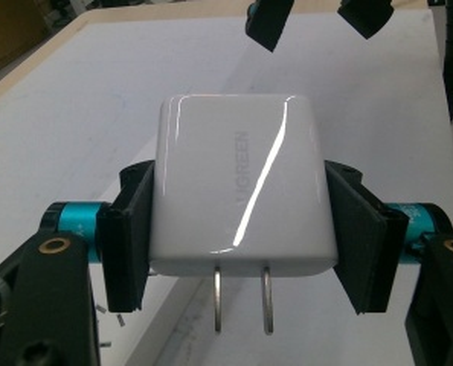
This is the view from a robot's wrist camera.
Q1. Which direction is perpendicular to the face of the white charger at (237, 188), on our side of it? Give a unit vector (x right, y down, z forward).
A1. x=0.01, y=-0.42, z=-0.91

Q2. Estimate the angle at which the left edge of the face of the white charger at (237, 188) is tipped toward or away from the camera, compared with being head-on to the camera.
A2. Toward by 2 degrees

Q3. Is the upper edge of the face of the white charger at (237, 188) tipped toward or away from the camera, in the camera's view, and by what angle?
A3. Away by 24 degrees

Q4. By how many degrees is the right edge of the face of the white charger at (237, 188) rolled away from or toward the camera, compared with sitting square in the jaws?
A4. Toward by 2 degrees

